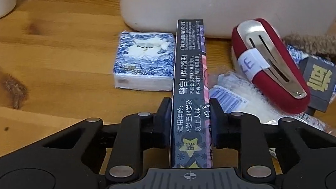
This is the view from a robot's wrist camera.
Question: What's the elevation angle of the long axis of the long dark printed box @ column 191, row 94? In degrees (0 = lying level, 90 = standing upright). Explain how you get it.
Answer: Ends: upper column 191, row 19; lower column 191, row 168
Axis, lower to upper (right, down, forward): [0.08, -0.72, 0.69]
Up: [0.11, -0.65, -0.75]
Result: 2°.

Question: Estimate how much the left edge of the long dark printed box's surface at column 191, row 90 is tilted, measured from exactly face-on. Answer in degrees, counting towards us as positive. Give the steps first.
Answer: Normal (right, down, forward): [-0.08, -0.69, -0.72]
Result: -1

